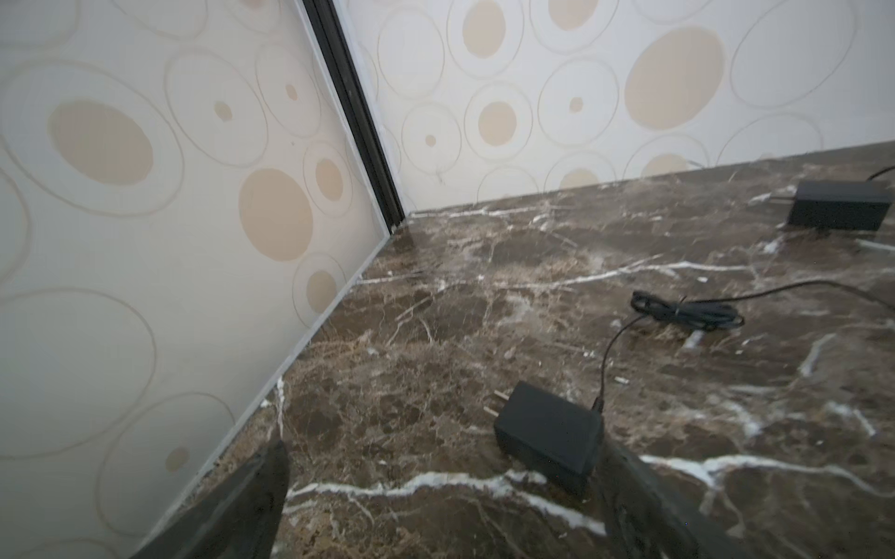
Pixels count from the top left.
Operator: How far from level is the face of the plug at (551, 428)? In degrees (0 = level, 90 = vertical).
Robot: 1°
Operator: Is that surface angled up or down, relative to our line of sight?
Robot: up
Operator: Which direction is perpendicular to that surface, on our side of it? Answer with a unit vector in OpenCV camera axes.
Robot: (-0.27, -0.80, -0.54)
